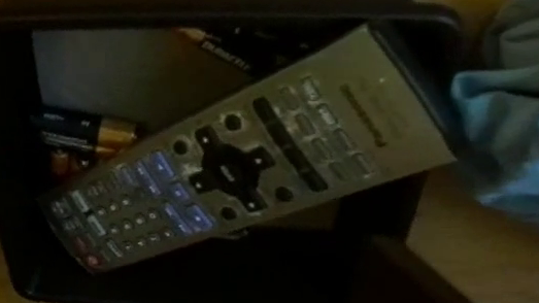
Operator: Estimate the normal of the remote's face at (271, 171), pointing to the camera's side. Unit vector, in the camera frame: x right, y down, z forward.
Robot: x=-0.44, y=0.48, z=-0.76
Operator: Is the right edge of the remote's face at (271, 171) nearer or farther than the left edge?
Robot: Nearer.
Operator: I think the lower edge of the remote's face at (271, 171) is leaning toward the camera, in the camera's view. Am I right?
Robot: No.
